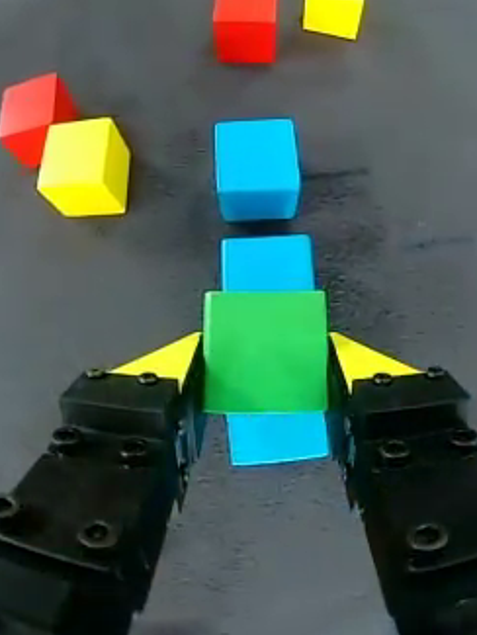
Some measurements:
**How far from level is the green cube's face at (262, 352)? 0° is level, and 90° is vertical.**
0°.

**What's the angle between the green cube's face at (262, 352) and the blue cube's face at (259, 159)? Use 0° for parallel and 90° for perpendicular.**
3°.

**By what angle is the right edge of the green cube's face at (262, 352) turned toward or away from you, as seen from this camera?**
Toward me by 1°.

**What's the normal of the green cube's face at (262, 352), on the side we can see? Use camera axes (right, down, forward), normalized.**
x=-0.07, y=-0.11, z=-0.99

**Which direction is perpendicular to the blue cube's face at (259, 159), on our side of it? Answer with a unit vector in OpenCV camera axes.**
x=-0.07, y=-0.06, z=-1.00

